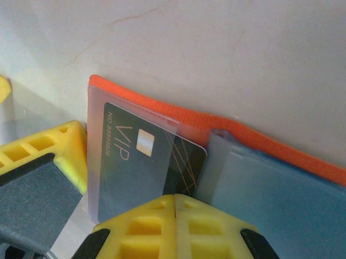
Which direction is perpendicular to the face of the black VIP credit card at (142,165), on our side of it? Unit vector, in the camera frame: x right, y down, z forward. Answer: [-0.51, 0.29, -0.81]
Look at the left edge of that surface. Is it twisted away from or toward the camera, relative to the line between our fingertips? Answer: away
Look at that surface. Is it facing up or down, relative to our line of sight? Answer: down
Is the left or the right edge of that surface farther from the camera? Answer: left
